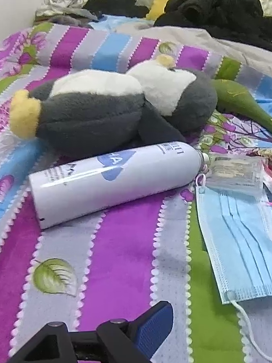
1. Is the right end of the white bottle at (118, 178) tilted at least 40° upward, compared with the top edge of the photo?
No
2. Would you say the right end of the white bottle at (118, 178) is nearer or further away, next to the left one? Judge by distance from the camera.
Further away
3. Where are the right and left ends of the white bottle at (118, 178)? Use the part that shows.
(206, 157) and (34, 205)
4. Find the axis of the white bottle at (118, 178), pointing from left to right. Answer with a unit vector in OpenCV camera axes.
x=0.89, y=-0.23, z=0.40
